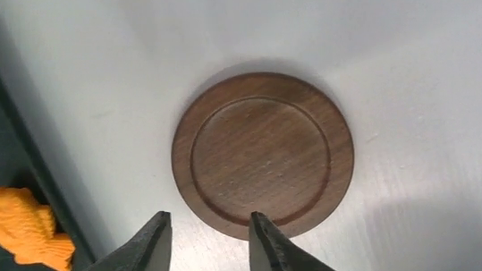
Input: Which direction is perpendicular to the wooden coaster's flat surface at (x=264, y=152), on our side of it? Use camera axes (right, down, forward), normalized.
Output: [-0.06, 0.32, -0.94]
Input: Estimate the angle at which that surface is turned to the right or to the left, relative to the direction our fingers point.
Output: 8° to the left
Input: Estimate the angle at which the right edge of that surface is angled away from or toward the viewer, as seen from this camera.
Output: 1° toward the viewer
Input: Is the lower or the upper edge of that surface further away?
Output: the lower edge
